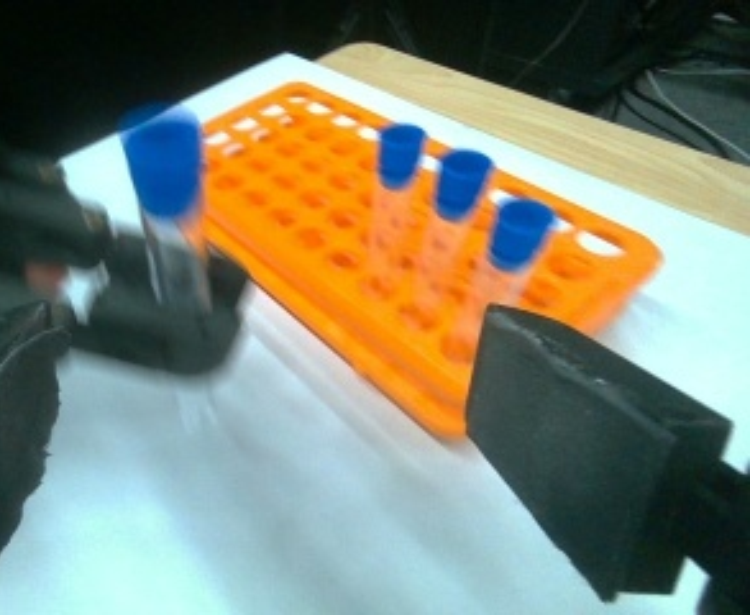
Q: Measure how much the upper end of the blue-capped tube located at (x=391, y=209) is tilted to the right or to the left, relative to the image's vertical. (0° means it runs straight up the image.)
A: 8 deg to the right
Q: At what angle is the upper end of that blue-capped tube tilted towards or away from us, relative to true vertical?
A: 4 deg towards us
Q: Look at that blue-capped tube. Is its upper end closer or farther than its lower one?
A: Closer
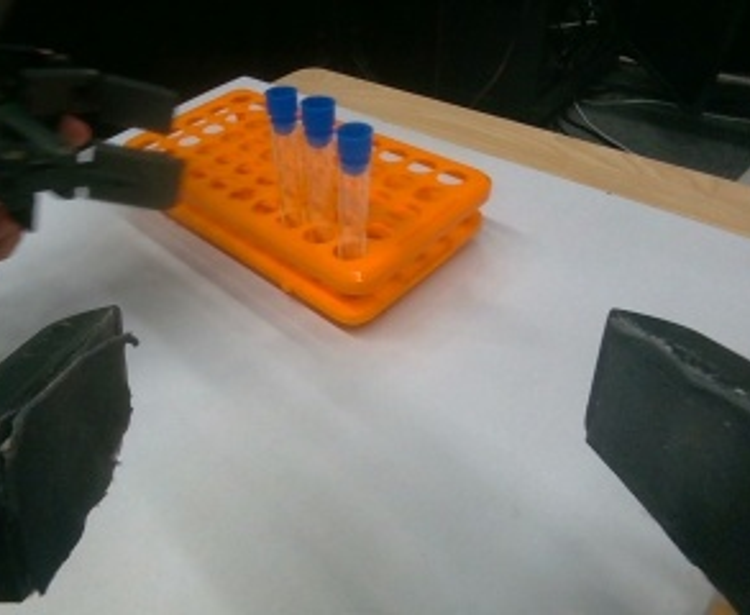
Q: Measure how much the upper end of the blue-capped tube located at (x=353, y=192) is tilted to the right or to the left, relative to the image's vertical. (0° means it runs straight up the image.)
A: 2 deg to the right
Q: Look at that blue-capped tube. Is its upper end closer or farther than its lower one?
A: Closer
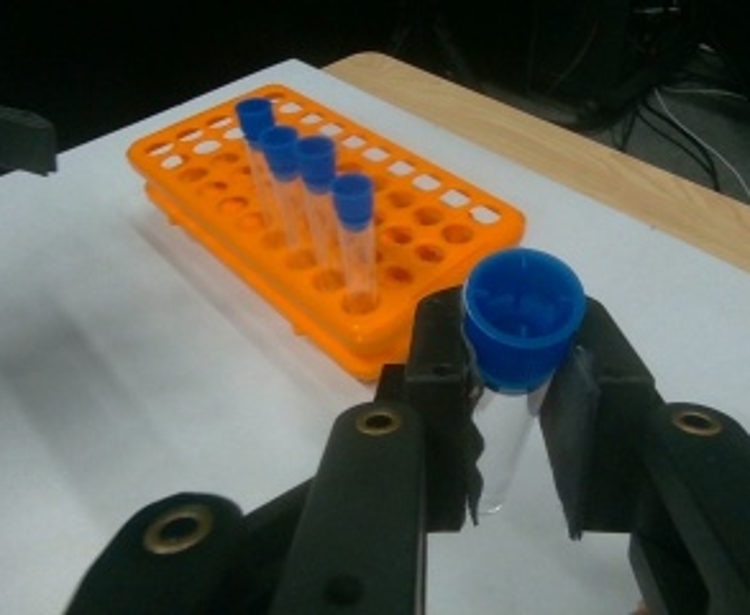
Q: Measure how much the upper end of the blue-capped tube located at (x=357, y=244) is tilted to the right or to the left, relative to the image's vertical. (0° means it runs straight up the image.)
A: 6 deg to the left
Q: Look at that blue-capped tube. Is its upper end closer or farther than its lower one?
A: Closer
